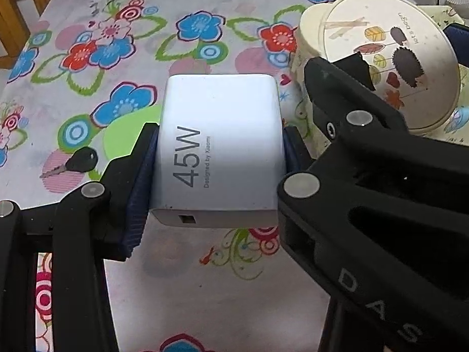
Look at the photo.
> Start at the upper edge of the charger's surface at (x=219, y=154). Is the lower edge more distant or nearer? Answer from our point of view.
Nearer
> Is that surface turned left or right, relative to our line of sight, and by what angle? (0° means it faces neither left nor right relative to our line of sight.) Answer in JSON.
{"direction": "left", "degrees": 2}
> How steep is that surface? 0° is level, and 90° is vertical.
9 degrees
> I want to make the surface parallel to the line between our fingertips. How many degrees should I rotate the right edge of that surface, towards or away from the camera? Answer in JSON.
{"turn": "away", "degrees": 3}
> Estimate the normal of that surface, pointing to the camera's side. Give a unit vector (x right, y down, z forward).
(0.01, -0.32, -0.95)
